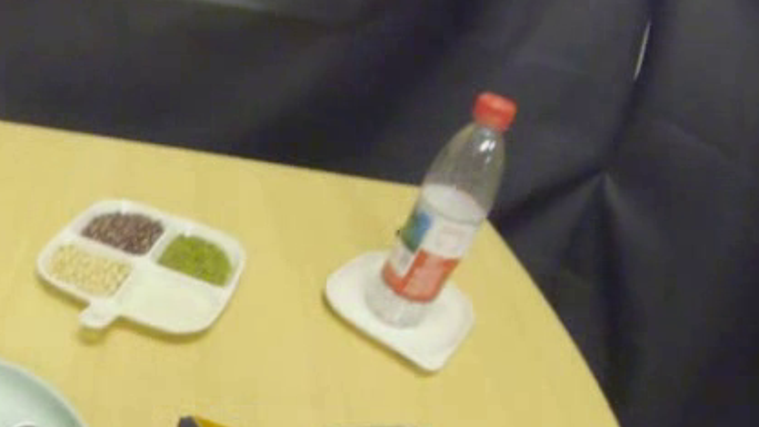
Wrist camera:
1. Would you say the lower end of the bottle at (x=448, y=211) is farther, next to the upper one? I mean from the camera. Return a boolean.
True
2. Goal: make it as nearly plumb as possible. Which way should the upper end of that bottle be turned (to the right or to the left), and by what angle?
Turn it 1 deg to the left.
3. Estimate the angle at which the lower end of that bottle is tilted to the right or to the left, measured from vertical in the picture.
28 deg to the left.
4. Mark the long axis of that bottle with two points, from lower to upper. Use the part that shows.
(x=382, y=322) and (x=500, y=95)
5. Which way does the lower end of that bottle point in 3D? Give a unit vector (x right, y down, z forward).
(-0.40, 0.86, 0.32)
